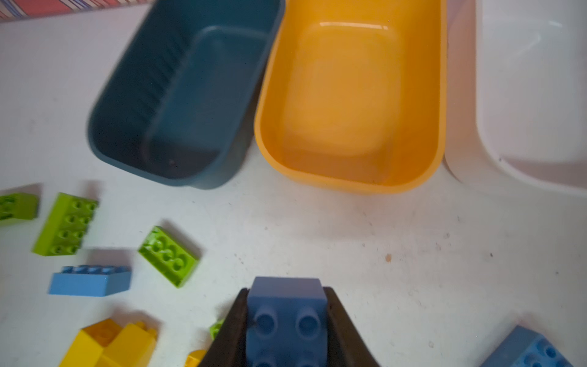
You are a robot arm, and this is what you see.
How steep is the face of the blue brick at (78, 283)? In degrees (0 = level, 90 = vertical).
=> 2 deg.
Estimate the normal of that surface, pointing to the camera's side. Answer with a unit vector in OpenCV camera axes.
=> x=-0.06, y=-0.21, z=-0.98
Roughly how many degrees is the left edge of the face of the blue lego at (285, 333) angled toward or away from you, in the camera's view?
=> Toward me by 2 deg.
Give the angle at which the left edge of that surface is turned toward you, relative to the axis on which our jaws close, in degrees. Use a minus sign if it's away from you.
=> 0
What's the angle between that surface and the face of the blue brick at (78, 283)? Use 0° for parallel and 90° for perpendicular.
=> 10 deg.
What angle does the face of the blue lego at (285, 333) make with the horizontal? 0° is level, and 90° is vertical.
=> 11 deg.
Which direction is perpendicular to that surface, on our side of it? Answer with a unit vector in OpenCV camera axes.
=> x=0.06, y=-0.09, z=-0.99
